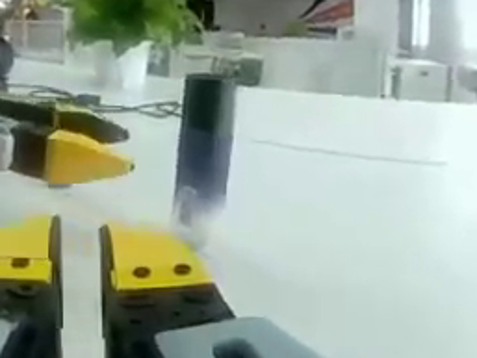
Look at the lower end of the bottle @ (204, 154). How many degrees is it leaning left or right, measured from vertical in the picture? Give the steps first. Ends: lower (196, 234); upper (208, 73)
Result: 4° left.
